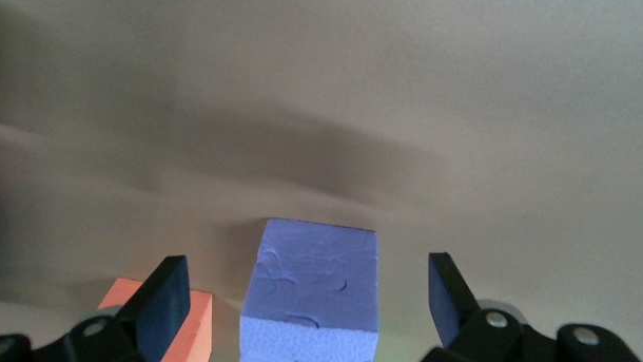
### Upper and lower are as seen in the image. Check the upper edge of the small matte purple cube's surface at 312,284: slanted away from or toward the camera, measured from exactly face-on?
away from the camera

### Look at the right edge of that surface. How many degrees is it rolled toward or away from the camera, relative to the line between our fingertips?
away from the camera by 7°

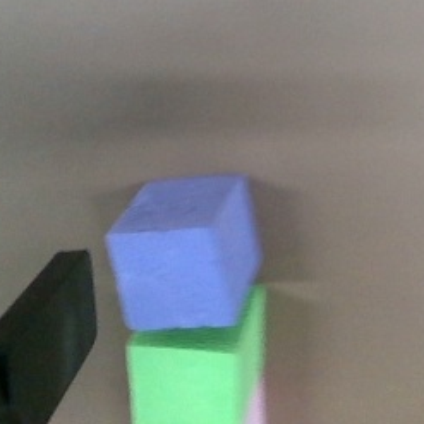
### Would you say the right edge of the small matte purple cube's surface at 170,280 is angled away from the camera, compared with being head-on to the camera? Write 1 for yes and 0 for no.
0

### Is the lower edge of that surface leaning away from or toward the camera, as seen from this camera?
away from the camera

